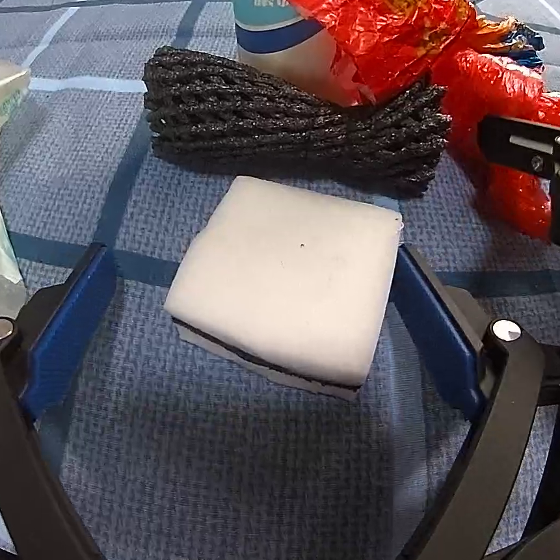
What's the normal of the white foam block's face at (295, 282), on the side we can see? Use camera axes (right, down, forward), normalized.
(-0.03, -0.38, -0.93)
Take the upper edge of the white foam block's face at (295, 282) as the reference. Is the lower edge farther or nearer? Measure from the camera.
nearer
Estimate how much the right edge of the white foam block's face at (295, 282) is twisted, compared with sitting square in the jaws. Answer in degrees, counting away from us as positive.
-6
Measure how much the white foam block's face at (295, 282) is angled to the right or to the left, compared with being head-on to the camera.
0 degrees
